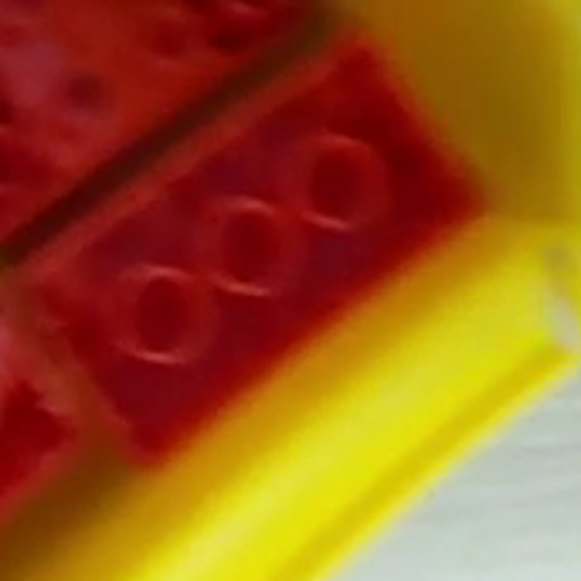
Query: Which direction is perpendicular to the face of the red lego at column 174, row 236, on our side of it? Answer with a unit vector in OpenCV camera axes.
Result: (0.24, -0.01, -0.97)
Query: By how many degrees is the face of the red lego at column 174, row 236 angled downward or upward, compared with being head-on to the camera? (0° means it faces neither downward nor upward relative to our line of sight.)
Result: 2° up
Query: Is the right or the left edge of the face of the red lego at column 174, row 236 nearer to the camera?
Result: left
